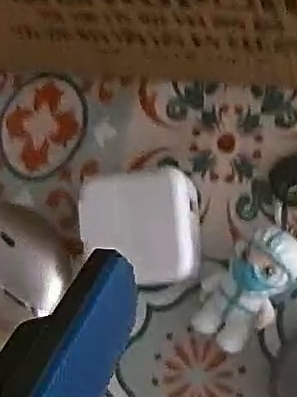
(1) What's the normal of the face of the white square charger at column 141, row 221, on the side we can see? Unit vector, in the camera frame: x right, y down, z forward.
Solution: [-0.28, -0.11, -0.95]
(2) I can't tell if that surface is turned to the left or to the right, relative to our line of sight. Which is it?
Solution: left
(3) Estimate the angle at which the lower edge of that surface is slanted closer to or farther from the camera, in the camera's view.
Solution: closer by 4°
